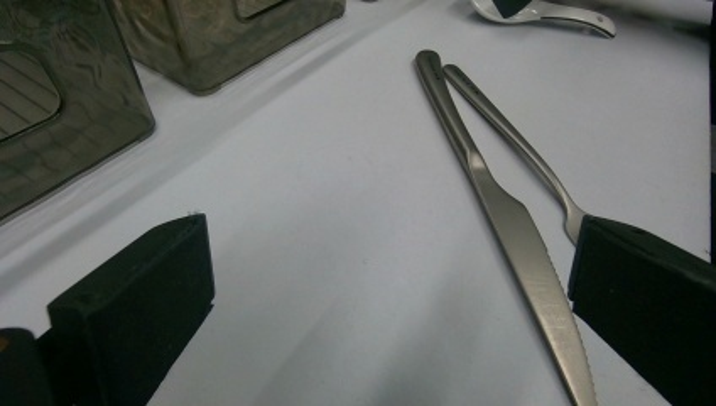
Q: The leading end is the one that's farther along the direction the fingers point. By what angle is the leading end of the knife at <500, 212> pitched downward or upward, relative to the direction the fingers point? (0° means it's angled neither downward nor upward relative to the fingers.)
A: 37° up
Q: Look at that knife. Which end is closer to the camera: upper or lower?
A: lower
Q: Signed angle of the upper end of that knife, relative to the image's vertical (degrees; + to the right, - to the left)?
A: -28
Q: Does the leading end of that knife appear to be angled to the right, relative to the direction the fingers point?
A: nope
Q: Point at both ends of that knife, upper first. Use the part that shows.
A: <415, 55> and <602, 401>
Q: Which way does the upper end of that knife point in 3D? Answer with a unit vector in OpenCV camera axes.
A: [-0.22, -0.80, 0.56]
